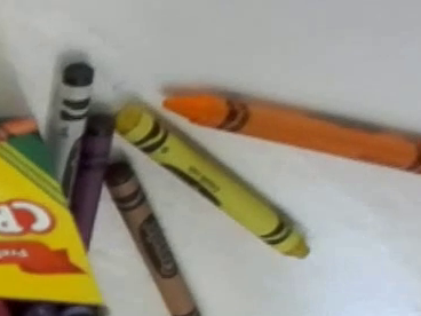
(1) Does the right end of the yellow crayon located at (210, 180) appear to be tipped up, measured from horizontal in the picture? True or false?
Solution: False.
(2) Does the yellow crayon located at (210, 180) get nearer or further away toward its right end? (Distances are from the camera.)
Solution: Further away.
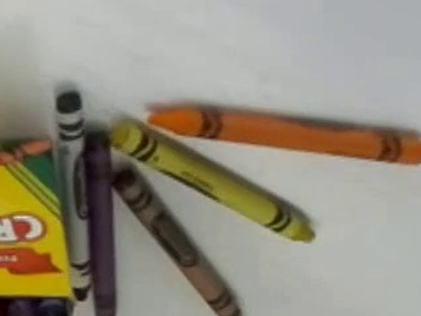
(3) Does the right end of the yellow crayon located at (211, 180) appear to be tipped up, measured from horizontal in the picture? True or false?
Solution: False.
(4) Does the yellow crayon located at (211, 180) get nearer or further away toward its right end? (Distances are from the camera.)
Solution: Further away.
